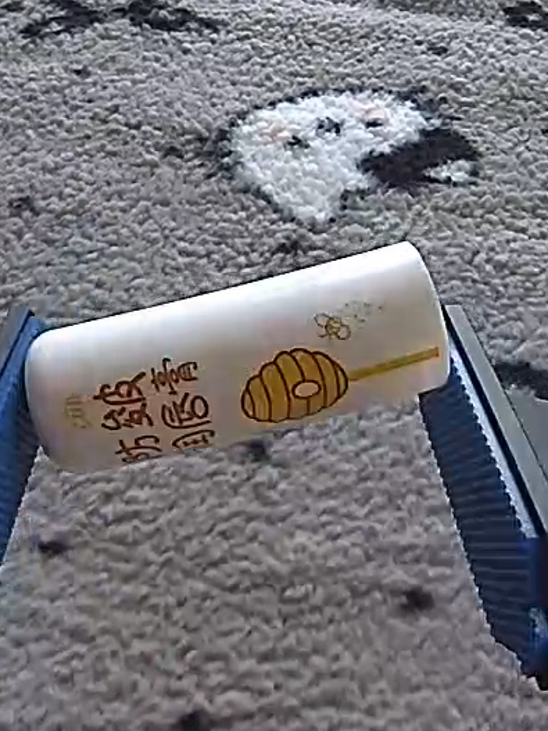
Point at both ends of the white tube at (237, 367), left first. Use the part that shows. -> (31, 416) and (440, 308)
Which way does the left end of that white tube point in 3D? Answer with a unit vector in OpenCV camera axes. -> x=-0.96, y=0.27, z=-0.01
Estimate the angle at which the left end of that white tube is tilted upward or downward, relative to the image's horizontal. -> 15° down.
